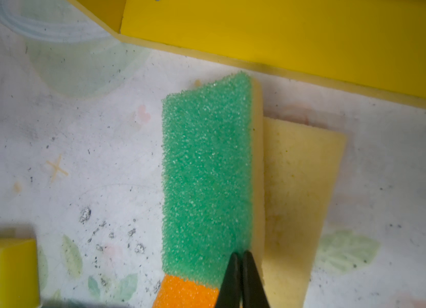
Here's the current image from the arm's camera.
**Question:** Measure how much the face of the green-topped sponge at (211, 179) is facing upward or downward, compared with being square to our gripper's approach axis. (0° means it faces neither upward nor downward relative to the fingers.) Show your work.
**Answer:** Normal (right, down, forward): [-0.54, -0.09, -0.84]
Fingers: [0.13, -0.41, 0.90]
Result: upward by 30°

